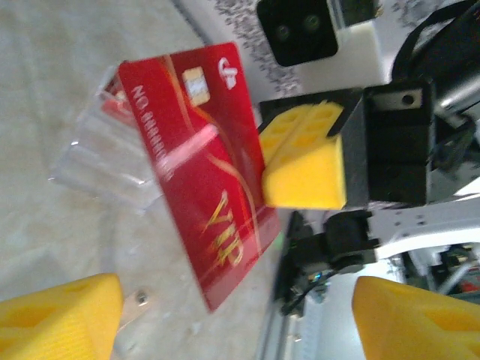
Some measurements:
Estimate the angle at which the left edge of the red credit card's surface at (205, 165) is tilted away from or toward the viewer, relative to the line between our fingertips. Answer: 52° toward
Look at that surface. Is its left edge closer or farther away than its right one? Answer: closer
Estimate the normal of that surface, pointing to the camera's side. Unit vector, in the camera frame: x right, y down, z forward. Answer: x=0.79, y=0.05, z=-0.61
